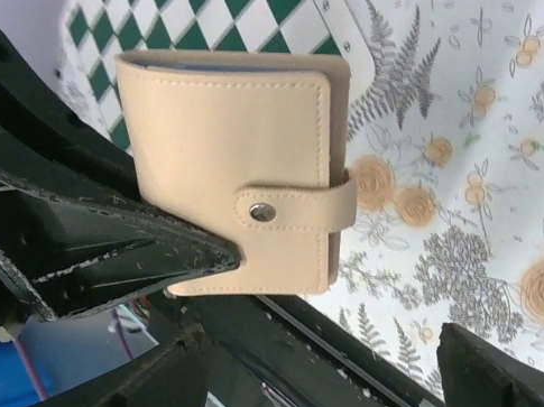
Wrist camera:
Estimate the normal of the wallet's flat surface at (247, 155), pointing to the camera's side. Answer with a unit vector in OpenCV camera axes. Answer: [-0.16, 0.55, -0.82]
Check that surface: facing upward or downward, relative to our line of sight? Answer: Down
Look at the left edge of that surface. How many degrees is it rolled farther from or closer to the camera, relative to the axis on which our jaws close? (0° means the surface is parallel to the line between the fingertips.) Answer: Farther by 4 degrees
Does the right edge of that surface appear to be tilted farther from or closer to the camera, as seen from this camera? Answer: Closer
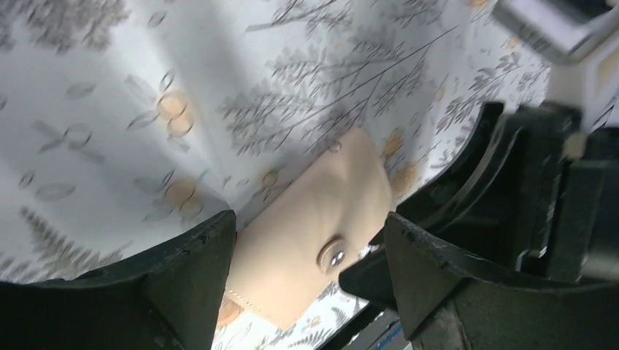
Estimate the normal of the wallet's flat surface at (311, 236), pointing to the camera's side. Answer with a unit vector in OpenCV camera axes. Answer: [0.58, 0.40, -0.71]
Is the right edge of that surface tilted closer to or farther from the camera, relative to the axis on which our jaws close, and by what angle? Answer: Farther by 35 degrees
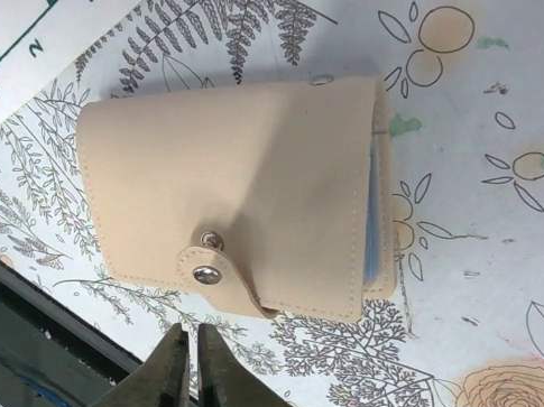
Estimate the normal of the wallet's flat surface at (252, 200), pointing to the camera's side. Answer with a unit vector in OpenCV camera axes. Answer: [-0.36, 0.35, -0.86]
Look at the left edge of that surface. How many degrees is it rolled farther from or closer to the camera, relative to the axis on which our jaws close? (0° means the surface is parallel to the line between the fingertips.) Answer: Farther by 29 degrees
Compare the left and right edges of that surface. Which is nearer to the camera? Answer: Right
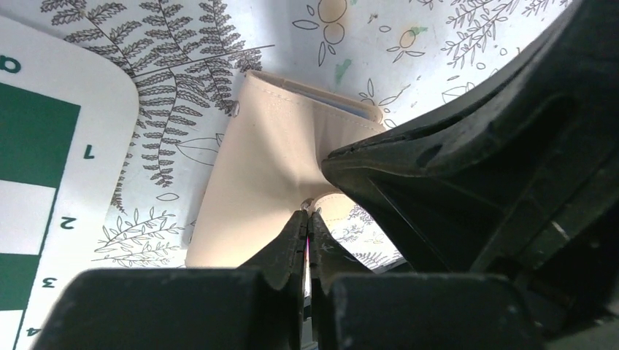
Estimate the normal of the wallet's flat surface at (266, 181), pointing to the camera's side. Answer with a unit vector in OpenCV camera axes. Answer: [0.14, 0.47, -0.87]
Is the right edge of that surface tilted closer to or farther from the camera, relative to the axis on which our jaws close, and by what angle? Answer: Farther by 9 degrees
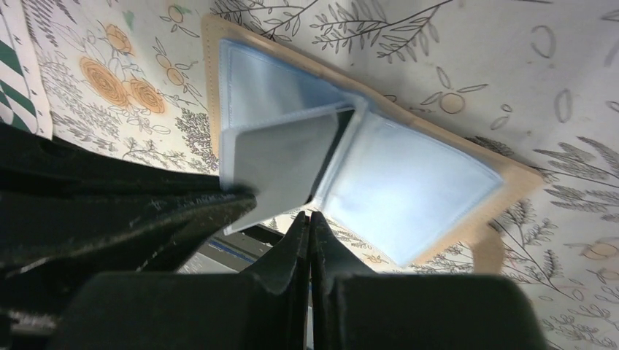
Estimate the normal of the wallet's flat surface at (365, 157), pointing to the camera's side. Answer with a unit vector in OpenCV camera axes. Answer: [-0.44, 0.66, -0.61]
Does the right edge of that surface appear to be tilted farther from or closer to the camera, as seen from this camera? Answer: Closer
